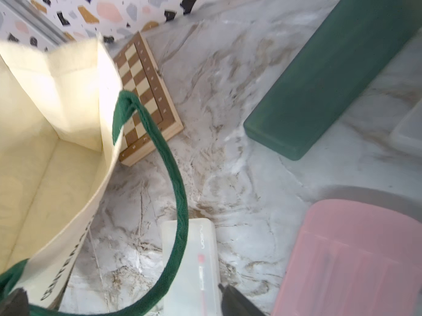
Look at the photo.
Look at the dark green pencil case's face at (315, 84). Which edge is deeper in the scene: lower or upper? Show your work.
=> Normal (right, down, forward): (-0.26, -0.30, -0.92)
Result: Upper.
